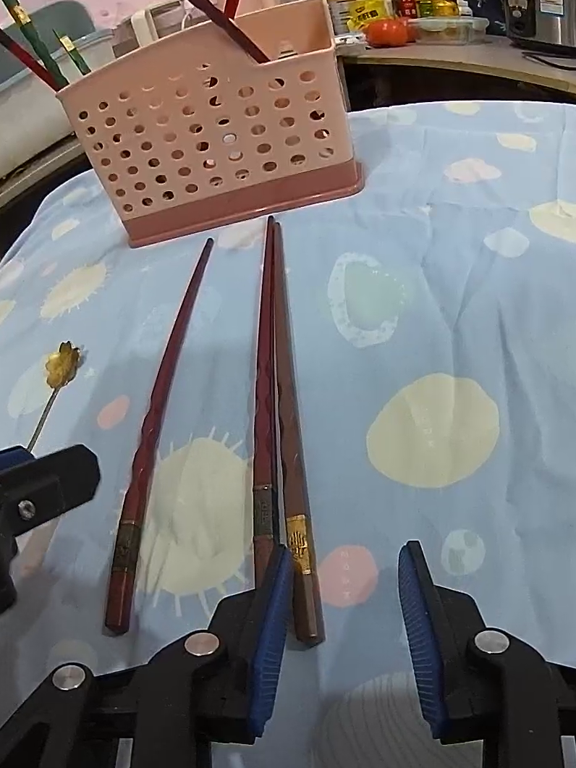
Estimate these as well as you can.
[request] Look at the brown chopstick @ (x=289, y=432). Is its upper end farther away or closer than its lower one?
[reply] Farther away
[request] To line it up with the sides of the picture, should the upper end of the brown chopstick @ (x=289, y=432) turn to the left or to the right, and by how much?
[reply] Turn it 5° to the right
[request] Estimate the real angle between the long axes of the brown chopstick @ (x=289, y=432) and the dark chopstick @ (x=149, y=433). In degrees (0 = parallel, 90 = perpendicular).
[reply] 5°
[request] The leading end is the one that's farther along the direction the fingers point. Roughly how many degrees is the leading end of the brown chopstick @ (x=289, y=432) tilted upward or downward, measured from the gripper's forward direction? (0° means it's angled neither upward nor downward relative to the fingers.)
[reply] 40° upward
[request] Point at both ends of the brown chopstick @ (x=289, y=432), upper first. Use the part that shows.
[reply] (x=276, y=219) and (x=312, y=644)
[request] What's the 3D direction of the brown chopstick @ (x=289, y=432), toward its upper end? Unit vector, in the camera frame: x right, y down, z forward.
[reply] [-0.06, -0.72, 0.69]
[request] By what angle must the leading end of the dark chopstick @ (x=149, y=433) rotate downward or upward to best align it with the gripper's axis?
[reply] Turn it 39° downward
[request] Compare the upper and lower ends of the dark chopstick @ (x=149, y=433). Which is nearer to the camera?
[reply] The lower end
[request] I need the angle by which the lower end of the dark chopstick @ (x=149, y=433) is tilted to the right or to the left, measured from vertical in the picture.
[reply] 14° to the left
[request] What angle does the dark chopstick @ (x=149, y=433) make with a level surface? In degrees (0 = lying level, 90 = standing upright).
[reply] 2°
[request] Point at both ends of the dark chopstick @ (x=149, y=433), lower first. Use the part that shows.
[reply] (x=115, y=634) and (x=211, y=238)
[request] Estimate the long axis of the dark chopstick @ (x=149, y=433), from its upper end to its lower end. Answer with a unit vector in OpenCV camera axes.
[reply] [-0.02, 0.72, -0.70]
